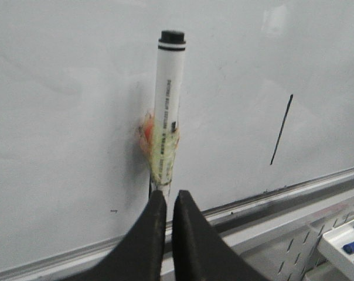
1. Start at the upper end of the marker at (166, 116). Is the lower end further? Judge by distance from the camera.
Yes.
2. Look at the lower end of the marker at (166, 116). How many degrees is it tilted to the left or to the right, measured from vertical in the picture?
To the left by 5°.
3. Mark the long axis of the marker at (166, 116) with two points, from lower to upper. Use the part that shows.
(158, 200) and (174, 30)
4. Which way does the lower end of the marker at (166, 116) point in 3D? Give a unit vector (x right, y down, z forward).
x=-0.10, y=0.91, z=0.41
